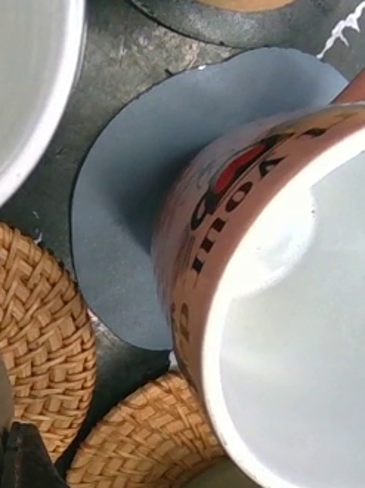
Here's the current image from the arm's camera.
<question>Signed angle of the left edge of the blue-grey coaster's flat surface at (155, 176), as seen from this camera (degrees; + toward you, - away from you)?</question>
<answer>12</answer>
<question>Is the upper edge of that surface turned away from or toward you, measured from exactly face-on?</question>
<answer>Toward me</answer>
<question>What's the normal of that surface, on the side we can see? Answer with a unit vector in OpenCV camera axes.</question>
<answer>[0.24, 0.24, -0.94]</answer>
